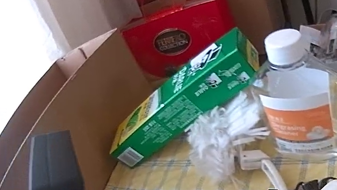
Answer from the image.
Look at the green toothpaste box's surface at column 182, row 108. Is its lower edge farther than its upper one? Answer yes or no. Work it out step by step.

Normal (right, down, forward): (-0.21, 0.57, -0.79)
Result: yes

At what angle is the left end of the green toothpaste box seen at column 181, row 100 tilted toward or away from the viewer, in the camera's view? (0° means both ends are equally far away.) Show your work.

Ends: left column 117, row 161; right column 252, row 45
Axis, right to left (right, down, forward): (-0.64, 0.55, 0.54)
Result: away from the viewer by 35 degrees

